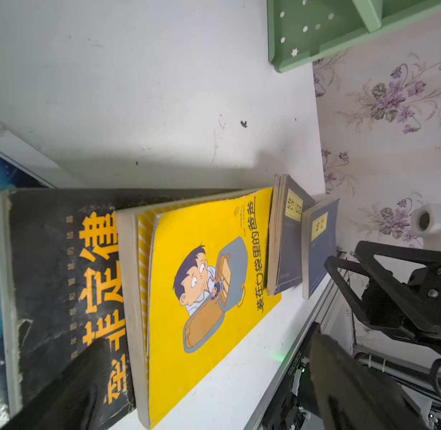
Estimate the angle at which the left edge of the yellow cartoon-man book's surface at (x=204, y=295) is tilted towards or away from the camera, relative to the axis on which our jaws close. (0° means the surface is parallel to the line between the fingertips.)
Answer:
51° towards
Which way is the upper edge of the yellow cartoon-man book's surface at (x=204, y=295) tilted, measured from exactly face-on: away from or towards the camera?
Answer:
towards
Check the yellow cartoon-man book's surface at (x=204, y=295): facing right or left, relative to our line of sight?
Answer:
right
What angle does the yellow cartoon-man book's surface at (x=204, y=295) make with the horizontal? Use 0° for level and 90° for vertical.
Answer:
9°
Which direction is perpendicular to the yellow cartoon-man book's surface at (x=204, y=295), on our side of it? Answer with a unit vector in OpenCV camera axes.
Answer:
x=0.81, y=0.12, z=-0.58
